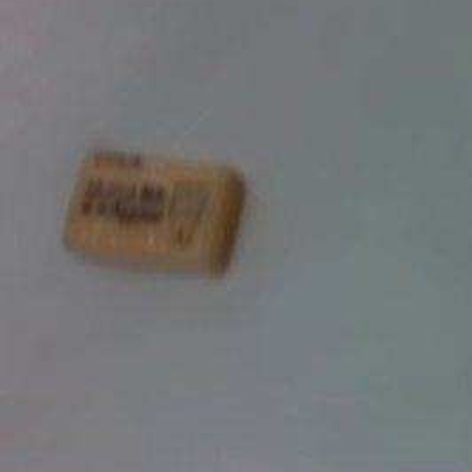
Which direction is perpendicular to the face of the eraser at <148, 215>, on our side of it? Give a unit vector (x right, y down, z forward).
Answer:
x=-0.31, y=-0.22, z=-0.92
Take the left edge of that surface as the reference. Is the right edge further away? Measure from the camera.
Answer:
no
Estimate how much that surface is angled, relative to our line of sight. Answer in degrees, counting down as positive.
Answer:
-15
